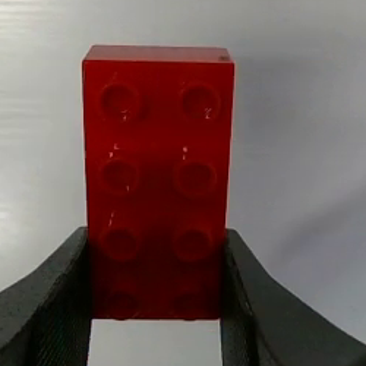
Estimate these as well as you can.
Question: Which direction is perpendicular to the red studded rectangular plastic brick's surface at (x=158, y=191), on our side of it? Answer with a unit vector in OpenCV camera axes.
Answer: x=0.08, y=0.35, z=-0.93

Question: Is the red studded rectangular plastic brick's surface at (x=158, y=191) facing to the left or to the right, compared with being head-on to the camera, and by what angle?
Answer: right by 2 degrees

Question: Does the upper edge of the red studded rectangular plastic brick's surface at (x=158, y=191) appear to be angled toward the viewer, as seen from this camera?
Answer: yes

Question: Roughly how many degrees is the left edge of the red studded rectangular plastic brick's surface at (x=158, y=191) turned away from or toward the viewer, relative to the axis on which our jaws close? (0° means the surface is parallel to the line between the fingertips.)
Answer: toward by 5 degrees

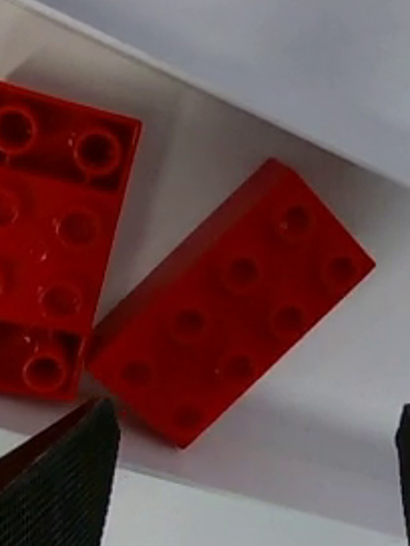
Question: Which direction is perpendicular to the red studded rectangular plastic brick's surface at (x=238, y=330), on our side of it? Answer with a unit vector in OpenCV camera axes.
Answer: x=0.22, y=0.25, z=-0.94

